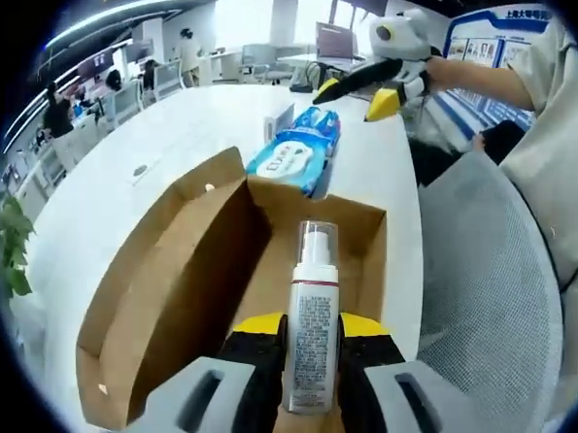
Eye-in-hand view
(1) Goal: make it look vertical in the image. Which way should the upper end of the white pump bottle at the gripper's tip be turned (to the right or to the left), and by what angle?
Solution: Turn it 3 degrees to the left.
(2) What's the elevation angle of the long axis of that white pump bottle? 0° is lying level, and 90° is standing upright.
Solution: 5 degrees.
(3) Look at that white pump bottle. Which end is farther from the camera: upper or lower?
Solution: The upper end.
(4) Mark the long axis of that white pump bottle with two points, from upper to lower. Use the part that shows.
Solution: [318, 221] and [308, 415]
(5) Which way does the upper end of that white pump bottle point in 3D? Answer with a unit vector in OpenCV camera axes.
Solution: [0.12, -0.81, 0.58]
